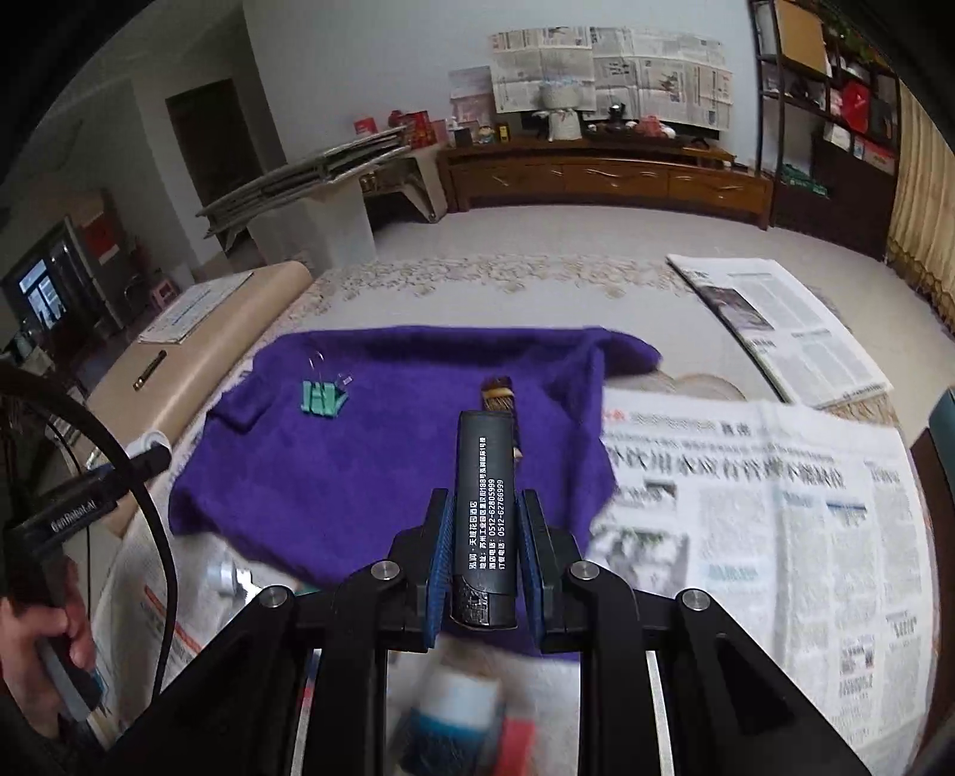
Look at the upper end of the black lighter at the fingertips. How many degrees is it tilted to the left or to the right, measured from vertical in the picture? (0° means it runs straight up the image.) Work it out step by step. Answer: Ends: upper x=486, y=411; lower x=485, y=629
Result: 0 degrees.
